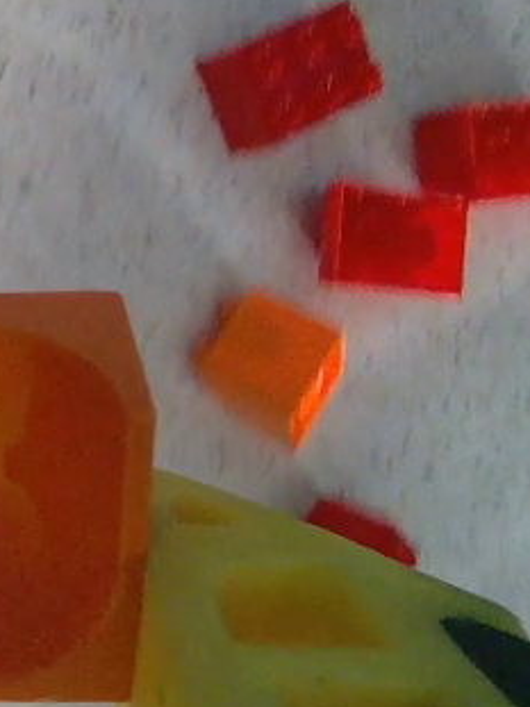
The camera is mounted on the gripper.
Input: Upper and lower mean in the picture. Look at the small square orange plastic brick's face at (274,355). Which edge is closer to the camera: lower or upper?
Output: Lower
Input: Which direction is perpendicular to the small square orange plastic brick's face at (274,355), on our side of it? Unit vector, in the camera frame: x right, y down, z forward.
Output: [-0.08, -0.35, -0.93]
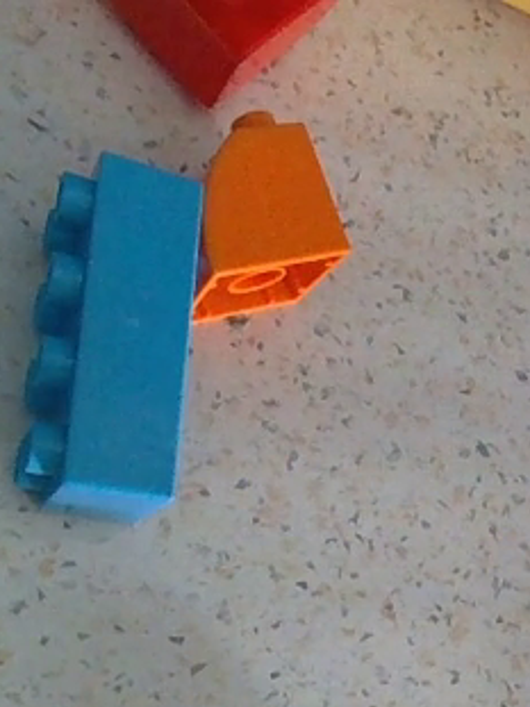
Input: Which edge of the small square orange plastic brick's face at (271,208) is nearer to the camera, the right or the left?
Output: Left
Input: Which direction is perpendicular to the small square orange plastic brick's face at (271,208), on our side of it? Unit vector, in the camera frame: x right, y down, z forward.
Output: [0.33, -0.30, -0.90]
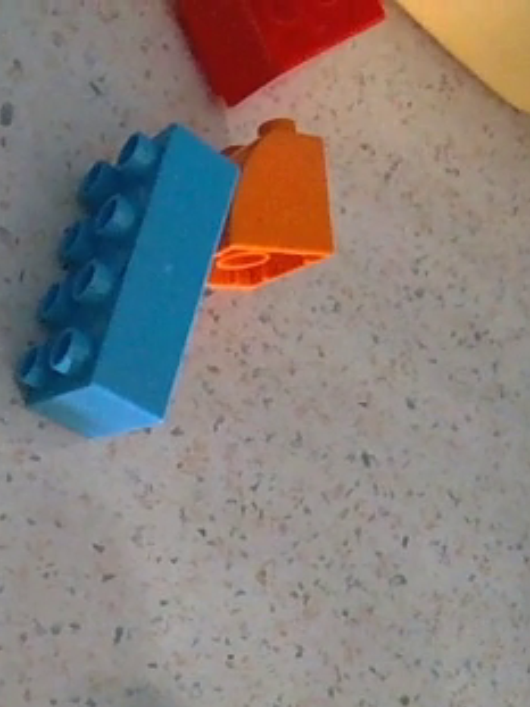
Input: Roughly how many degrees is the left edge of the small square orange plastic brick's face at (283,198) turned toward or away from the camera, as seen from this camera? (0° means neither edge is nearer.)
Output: Toward by 42°
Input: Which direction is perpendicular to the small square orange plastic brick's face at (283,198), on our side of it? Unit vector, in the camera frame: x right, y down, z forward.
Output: [0.62, -0.19, -0.76]
